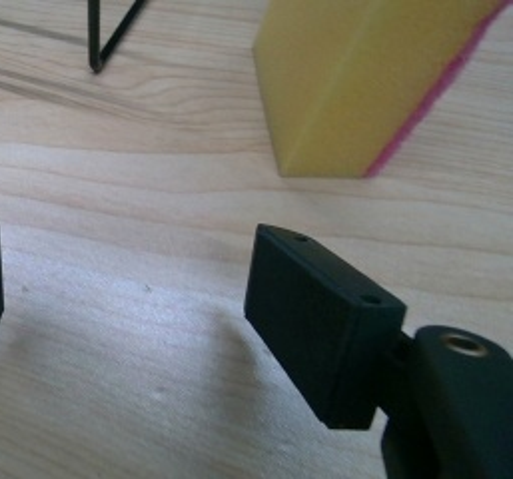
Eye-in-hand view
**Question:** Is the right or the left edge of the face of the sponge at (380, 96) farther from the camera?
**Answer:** Right

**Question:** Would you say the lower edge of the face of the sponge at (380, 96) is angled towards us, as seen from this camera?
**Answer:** No

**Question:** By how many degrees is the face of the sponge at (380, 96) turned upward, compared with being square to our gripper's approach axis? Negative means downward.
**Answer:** -41

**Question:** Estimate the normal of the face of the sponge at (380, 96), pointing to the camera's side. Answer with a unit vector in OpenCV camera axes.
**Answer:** [0.09, 0.85, -0.51]

